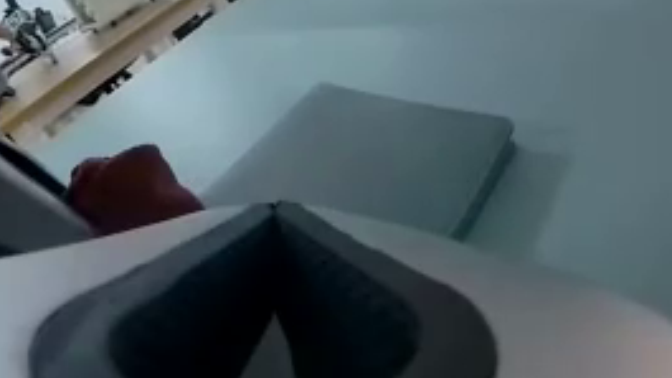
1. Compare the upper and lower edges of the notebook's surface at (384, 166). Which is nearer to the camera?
The lower edge.
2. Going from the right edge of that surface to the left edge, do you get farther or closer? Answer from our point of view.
Farther.
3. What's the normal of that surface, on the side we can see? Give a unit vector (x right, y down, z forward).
x=-0.37, y=-0.61, z=-0.70
